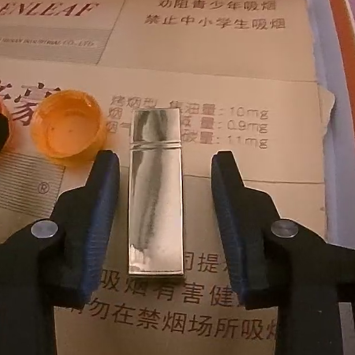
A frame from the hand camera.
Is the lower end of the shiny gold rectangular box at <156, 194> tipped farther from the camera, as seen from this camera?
no

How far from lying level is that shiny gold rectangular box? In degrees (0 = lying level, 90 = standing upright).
3 deg

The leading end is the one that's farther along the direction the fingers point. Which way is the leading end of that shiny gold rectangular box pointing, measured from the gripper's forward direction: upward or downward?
upward

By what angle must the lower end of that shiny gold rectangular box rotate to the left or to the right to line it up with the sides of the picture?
turn it 1 deg to the left

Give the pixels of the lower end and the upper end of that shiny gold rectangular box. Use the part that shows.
<158, 279> and <154, 107>

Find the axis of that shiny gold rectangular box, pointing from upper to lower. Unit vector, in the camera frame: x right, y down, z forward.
(0.05, 0.94, -0.34)

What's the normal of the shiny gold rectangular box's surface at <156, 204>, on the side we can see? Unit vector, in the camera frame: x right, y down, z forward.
(-0.08, -0.34, -0.94)

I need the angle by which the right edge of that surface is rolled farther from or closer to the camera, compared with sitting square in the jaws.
6 deg closer to the camera

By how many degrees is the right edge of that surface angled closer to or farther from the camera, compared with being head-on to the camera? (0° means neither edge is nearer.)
8 deg closer to the camera

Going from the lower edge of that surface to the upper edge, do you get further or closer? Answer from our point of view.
further

